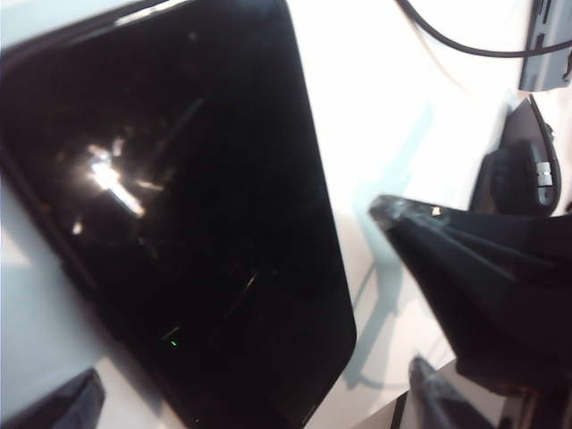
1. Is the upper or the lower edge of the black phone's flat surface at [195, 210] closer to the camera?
upper
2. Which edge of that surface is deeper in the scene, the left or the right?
right
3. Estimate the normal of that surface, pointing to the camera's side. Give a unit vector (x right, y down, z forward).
(0.74, 0.23, -0.63)
